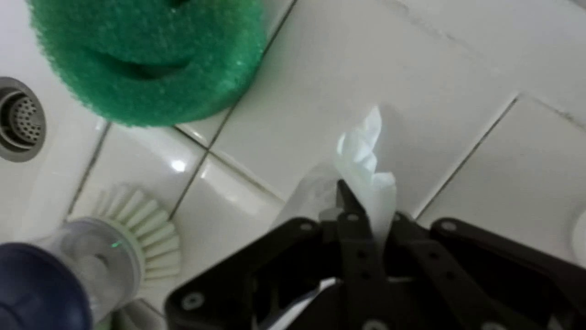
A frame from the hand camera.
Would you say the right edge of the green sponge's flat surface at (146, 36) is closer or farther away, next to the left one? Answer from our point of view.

closer

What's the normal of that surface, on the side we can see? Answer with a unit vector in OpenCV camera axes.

x=-0.11, y=0.21, z=-0.97

